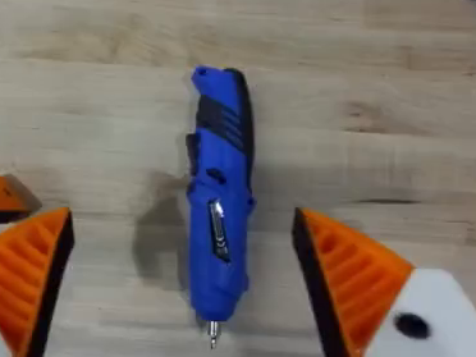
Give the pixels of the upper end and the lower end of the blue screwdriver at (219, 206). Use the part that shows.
(225, 67) and (213, 347)
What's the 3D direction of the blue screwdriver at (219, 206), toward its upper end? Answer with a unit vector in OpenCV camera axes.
x=0.04, y=-0.99, z=0.10
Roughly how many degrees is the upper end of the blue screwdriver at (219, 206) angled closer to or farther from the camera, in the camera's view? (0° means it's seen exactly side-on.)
Farther by 3°
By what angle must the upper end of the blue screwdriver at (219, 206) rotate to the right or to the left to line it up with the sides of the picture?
Turn it left by 2°
